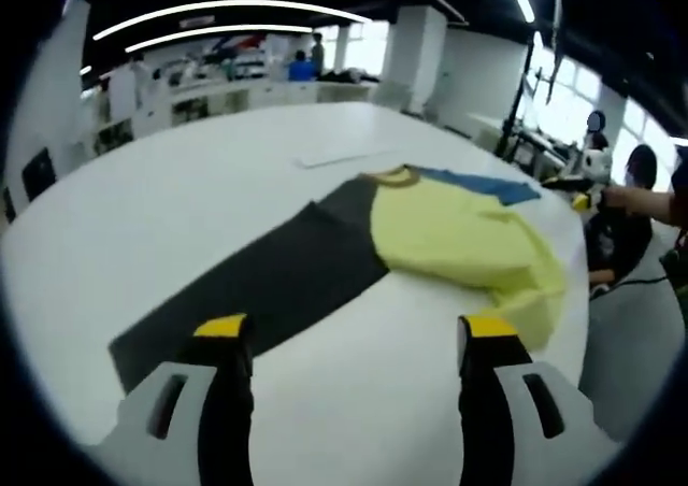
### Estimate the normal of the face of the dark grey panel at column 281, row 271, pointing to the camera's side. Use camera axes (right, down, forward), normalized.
x=0.10, y=-0.71, z=-0.70

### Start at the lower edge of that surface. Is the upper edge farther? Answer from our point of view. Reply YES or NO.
YES

